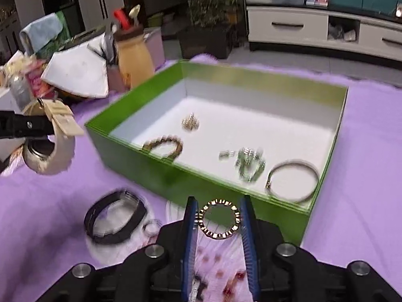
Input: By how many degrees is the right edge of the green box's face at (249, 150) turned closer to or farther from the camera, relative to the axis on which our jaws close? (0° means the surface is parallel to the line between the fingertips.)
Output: Closer by 6°
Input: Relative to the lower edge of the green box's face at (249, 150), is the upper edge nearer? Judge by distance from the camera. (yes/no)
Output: No
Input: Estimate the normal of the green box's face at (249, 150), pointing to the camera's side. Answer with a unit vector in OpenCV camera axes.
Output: (-0.15, -0.75, -0.64)
